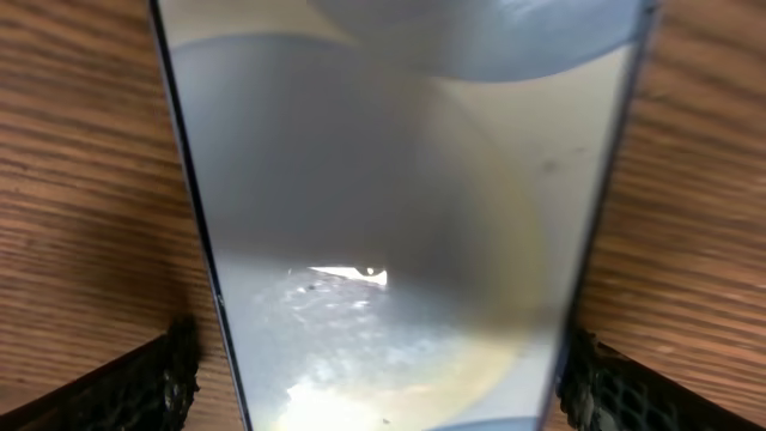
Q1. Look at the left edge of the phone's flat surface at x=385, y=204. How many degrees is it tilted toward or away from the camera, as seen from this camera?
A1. 0°

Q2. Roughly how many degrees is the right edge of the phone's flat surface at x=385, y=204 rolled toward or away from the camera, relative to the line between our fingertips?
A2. 0°

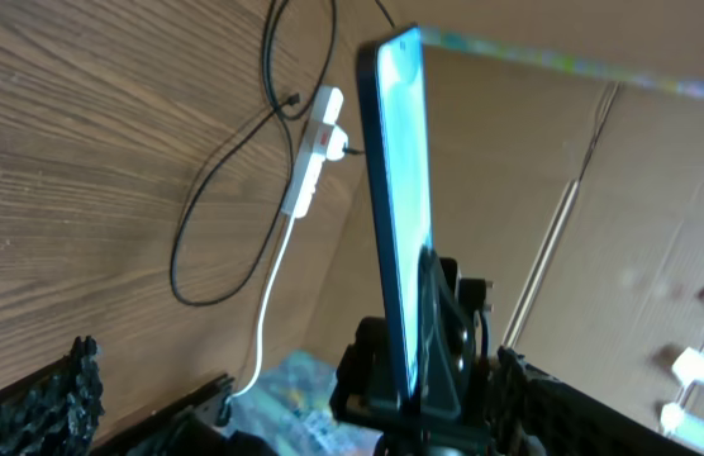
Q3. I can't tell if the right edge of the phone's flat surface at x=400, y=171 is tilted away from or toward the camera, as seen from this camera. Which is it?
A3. away from the camera

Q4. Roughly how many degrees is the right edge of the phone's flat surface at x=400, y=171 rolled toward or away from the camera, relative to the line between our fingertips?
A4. 61° away from the camera

